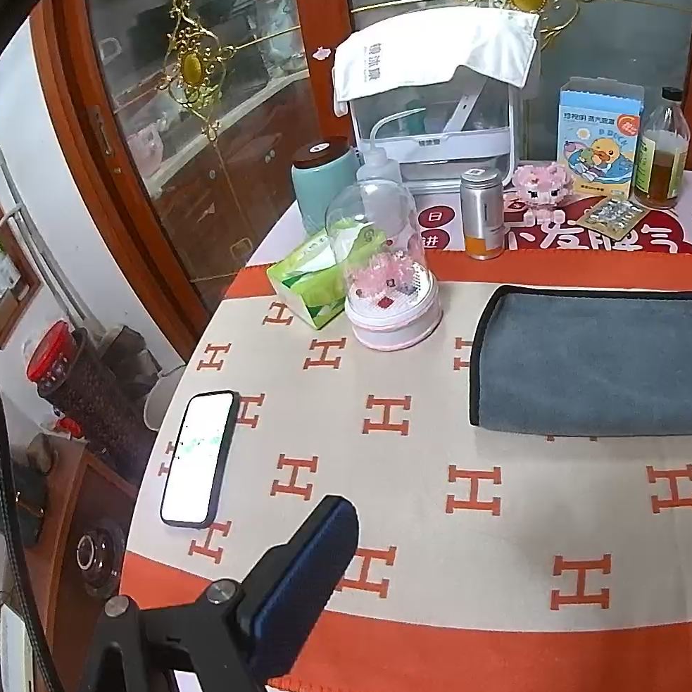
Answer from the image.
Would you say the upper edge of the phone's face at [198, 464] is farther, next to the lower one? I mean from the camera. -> yes
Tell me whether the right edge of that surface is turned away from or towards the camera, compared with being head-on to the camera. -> towards
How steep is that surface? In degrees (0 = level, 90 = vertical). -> 1°
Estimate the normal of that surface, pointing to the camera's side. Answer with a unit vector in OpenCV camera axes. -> x=-0.32, y=-0.65, z=-0.69
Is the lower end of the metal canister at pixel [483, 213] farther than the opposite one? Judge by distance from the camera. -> yes
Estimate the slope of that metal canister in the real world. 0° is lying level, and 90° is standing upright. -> 83°
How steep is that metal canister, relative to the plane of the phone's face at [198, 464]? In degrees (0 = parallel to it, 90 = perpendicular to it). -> 82°
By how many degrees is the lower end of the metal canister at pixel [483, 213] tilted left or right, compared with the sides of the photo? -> right by 4°
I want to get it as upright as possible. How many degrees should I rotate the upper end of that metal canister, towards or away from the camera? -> turn it towards the camera by 7°
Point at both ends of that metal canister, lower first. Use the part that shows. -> [486, 259] and [480, 168]
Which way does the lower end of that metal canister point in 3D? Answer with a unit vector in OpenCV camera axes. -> x=0.29, y=0.74, z=0.61
